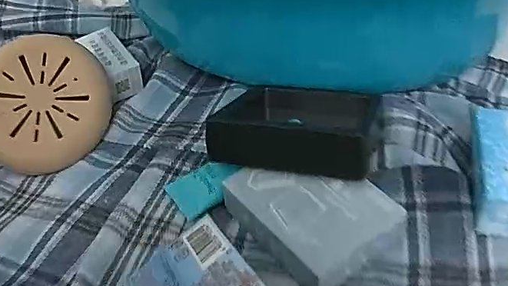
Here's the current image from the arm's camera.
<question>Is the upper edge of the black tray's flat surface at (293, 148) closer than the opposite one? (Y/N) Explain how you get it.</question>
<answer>Normal (right, down, forward): x=-0.28, y=0.20, z=-0.94
Result: Y</answer>
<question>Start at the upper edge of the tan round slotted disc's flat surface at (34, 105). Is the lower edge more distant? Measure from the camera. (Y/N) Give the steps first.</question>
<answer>Normal (right, down, forward): x=0.19, y=-0.28, z=-0.94
Result: N</answer>
